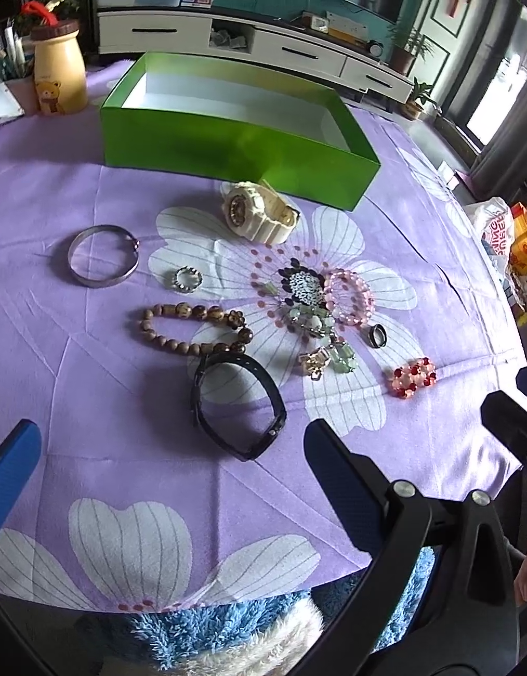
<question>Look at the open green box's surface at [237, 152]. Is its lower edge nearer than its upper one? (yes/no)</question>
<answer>no</answer>
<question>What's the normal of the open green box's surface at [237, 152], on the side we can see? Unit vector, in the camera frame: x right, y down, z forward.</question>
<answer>[-0.02, 0.92, -0.39]</answer>
